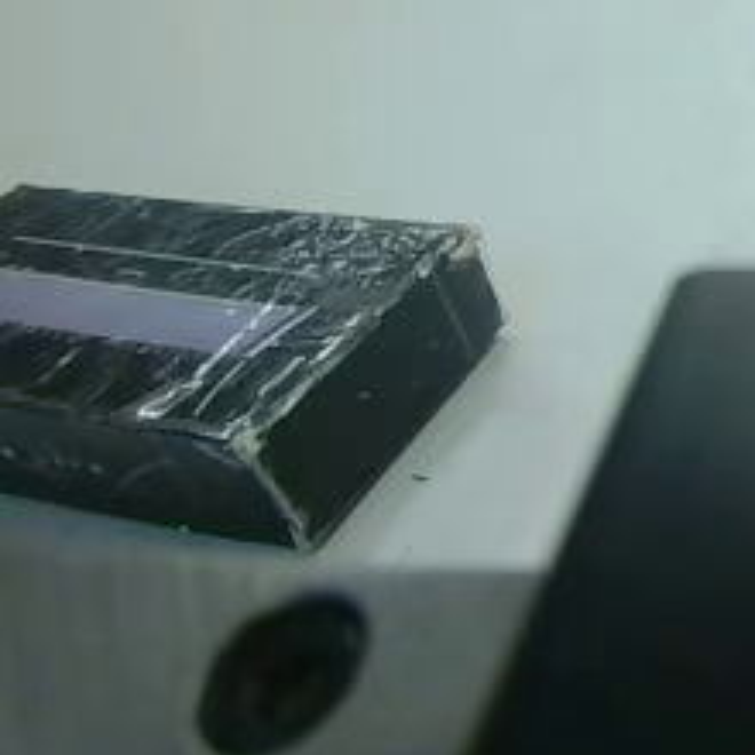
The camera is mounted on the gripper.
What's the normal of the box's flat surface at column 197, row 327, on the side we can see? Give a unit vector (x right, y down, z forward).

x=-0.37, y=-0.70, z=-0.61

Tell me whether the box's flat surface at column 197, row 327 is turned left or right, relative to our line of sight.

left

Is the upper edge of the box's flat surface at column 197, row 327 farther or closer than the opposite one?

farther

